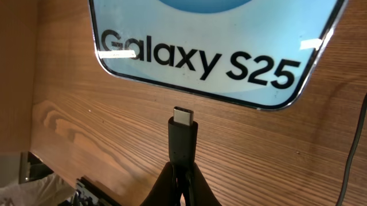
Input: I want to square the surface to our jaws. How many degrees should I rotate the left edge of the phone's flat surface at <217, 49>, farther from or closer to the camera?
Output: turn it 17 degrees closer to the camera
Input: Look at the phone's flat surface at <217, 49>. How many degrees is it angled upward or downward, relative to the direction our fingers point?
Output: 2 degrees downward
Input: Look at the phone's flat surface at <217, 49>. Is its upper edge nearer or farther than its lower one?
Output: nearer
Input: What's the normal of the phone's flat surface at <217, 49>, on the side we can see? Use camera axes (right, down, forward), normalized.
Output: x=-0.29, y=0.42, z=-0.86
